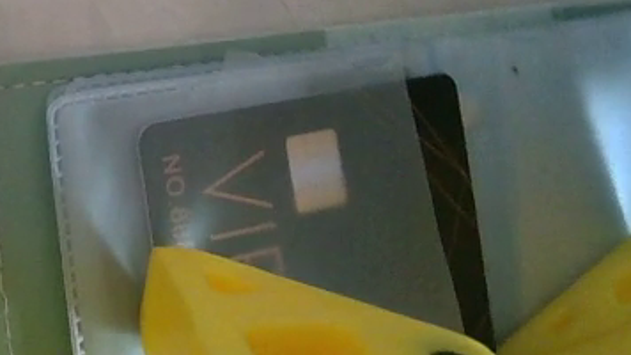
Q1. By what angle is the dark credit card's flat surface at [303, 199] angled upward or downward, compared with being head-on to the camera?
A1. Down by 4°.

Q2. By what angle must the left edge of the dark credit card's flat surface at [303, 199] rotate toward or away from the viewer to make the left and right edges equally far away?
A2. Turn it away from the viewer by 30°.

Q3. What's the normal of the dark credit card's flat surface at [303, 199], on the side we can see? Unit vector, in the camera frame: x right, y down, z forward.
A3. (0.52, 0.04, -0.86)

